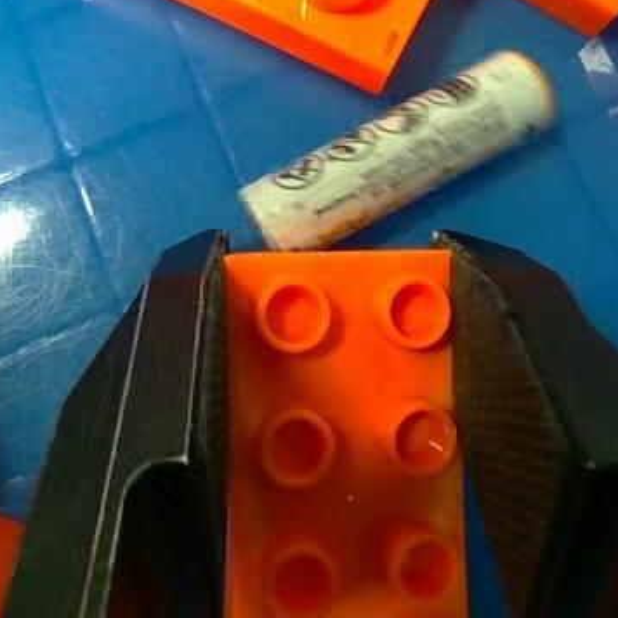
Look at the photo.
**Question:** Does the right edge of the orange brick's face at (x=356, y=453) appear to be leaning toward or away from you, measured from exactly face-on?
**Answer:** Away.

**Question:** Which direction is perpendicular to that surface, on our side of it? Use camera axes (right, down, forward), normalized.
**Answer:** (0.09, -0.05, -0.99)

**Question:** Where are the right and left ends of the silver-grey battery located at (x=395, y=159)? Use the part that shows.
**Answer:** (x=544, y=75) and (x=260, y=235)

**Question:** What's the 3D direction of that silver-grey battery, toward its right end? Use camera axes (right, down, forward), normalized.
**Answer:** (0.86, -0.50, 0.09)

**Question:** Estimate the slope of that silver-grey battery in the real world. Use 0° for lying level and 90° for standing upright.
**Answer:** 2°.

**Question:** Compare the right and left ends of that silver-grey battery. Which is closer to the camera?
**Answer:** Left.

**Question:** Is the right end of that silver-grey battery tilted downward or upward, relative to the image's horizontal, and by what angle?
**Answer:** Up by 29°.

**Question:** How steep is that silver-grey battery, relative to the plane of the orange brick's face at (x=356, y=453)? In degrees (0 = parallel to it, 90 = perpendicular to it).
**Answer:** 1°.

